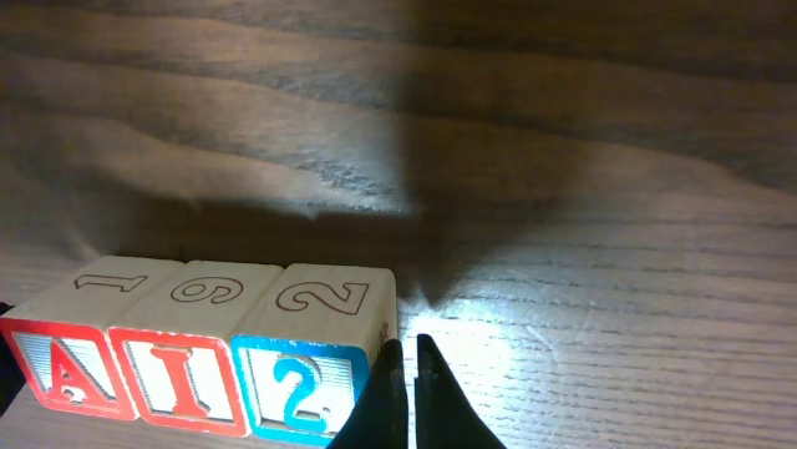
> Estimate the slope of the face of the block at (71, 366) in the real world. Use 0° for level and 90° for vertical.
4°
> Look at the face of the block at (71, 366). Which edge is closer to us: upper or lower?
Upper
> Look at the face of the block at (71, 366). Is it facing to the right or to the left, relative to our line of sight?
Left
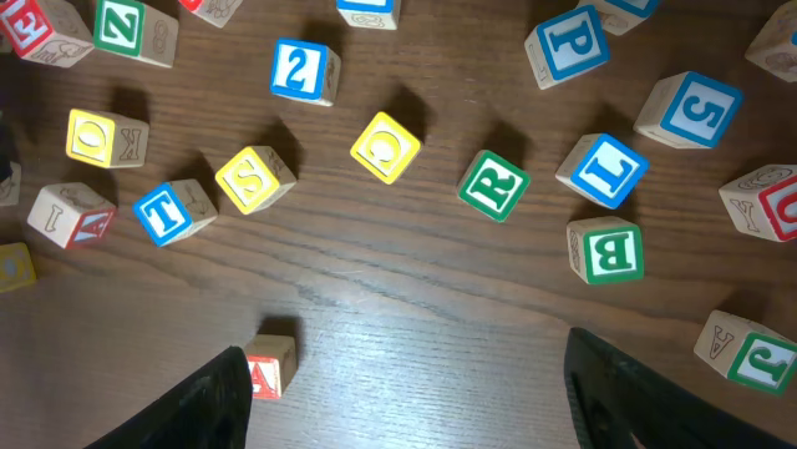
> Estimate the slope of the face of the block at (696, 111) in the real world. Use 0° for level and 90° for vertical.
0°
